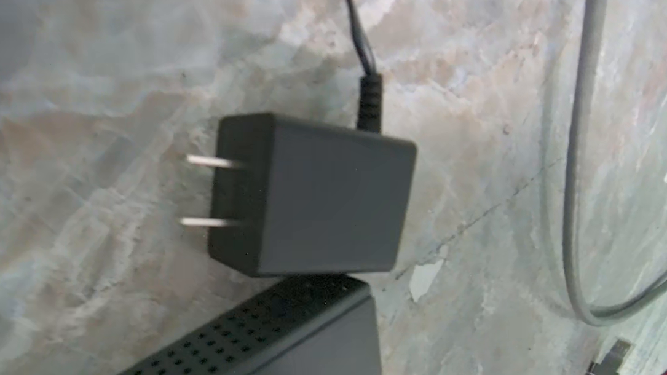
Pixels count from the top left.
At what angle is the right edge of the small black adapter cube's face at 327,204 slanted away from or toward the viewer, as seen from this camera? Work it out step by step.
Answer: Normal (right, down, forward): [0.68, 0.11, -0.72]
Result: Away from the viewer by 43°
